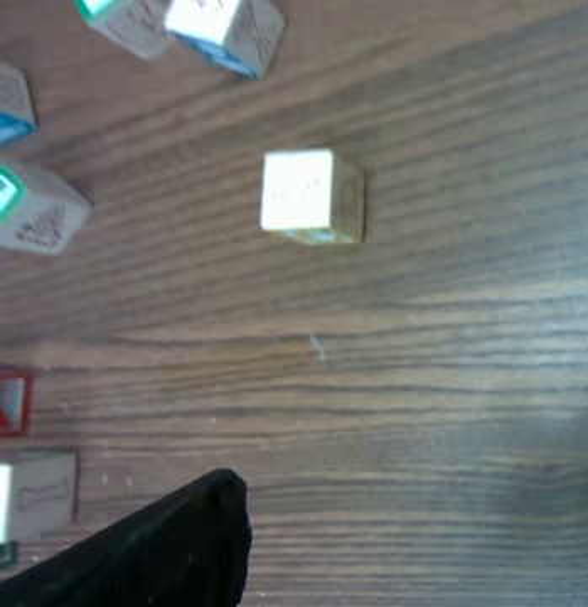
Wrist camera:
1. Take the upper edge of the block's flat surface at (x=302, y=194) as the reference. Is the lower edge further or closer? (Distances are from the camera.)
Closer
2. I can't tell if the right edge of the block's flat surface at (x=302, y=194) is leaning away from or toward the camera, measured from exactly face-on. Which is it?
Toward
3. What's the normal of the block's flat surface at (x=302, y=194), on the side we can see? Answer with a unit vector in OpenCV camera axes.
[-0.54, -0.08, -0.84]
